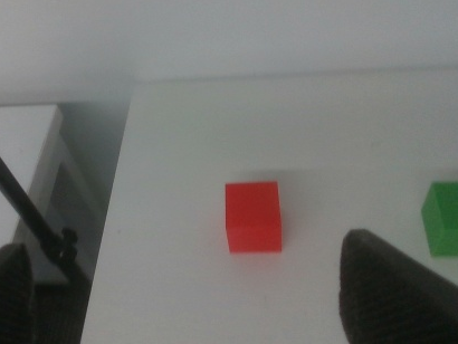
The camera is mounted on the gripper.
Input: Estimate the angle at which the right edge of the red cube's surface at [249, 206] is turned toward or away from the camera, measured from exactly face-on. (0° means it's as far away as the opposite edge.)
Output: toward by 6 deg
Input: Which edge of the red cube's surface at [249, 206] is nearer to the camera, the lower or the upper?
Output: lower
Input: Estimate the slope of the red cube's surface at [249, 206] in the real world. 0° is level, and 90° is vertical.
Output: 1 deg
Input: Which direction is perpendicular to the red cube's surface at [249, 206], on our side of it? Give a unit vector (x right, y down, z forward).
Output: x=-0.12, y=-0.58, z=-0.81
